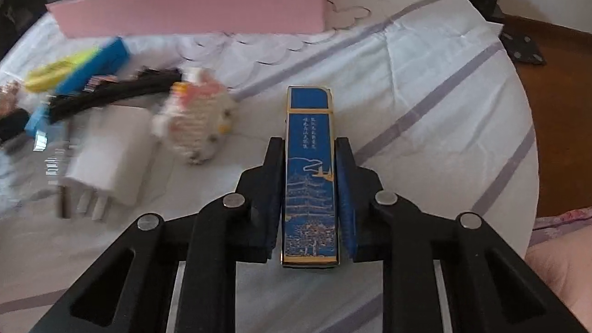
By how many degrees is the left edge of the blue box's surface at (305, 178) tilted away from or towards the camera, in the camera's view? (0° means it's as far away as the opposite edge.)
2° towards
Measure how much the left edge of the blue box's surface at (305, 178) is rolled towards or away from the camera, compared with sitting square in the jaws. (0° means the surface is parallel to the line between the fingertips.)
2° towards
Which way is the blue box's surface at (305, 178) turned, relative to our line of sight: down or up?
Up
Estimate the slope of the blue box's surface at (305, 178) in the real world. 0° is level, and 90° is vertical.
5°
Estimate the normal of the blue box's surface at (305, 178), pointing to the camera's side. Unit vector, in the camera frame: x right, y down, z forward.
[0.00, -0.45, -0.89]
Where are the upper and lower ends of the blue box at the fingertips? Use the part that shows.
(309, 86) and (310, 268)
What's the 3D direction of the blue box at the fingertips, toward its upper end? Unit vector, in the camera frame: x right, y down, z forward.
[0.02, -0.89, 0.45]
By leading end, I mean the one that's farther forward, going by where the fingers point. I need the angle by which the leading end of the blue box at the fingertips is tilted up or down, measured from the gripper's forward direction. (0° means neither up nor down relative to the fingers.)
30° up
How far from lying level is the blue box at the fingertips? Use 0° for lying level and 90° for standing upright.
1°
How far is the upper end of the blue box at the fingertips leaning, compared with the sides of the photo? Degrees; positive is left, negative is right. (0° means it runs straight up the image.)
0
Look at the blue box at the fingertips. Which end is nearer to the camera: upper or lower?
Lower
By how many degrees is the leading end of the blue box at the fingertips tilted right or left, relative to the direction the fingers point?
0°
